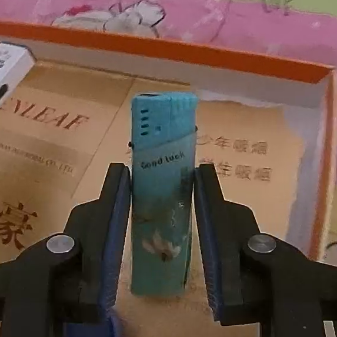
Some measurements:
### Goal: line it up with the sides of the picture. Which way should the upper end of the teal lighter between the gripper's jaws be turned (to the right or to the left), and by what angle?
Turn it 2 degrees left.

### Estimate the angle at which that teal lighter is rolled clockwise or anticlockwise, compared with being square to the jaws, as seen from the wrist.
1 degree clockwise.

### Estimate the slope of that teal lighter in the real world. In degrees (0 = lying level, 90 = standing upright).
47 degrees.

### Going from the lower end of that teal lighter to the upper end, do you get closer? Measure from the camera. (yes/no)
Yes.

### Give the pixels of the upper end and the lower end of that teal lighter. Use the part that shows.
(164, 92) and (159, 295)

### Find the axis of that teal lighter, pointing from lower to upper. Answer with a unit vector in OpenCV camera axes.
[0.03, -0.93, -0.36]

